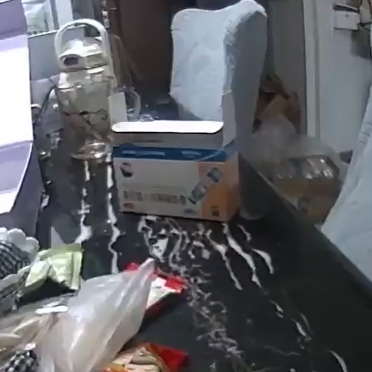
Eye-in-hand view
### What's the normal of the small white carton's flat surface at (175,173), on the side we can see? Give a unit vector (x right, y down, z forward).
[-0.39, 0.33, -0.86]

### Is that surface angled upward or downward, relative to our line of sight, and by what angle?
20 degrees downward

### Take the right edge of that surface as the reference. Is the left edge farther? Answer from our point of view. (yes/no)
yes

